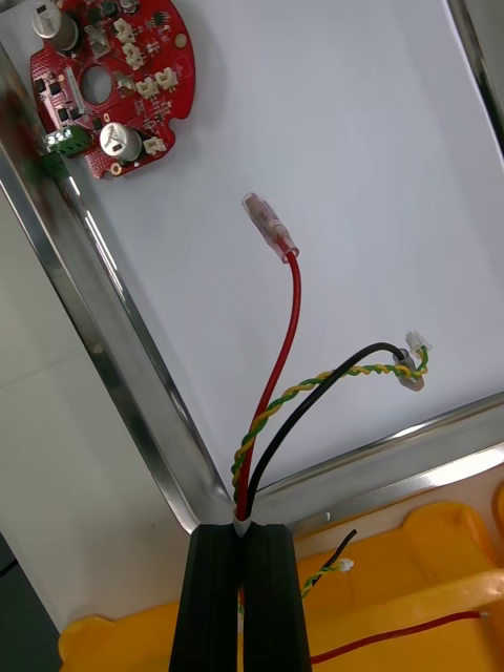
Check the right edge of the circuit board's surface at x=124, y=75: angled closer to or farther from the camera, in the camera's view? Closer.
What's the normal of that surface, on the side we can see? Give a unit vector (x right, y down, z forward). [-0.20, 0.23, -0.95]
